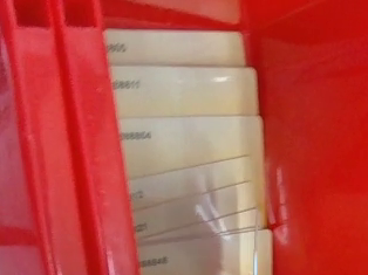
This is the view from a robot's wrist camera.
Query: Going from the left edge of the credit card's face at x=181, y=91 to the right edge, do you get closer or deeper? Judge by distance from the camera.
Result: deeper
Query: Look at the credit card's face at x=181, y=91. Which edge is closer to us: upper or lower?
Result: the lower edge
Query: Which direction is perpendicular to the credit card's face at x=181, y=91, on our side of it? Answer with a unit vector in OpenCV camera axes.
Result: (0.50, -0.09, -0.86)
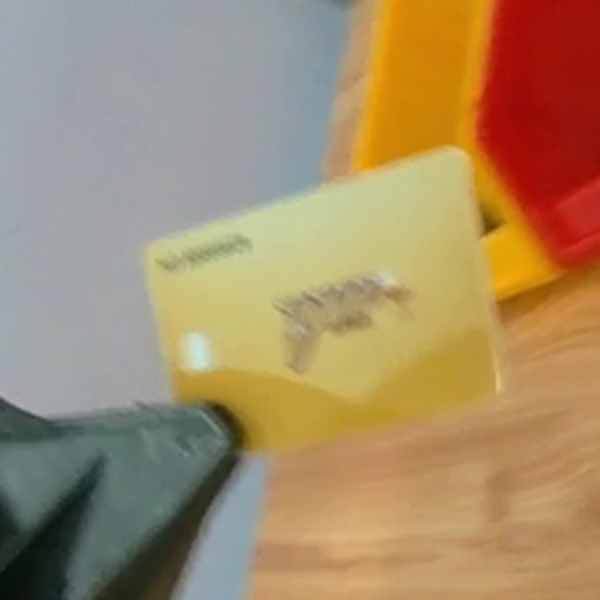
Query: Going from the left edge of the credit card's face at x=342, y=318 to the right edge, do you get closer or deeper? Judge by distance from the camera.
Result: closer
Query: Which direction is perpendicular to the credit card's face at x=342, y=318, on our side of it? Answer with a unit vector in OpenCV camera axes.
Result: (-0.45, -0.02, -0.89)
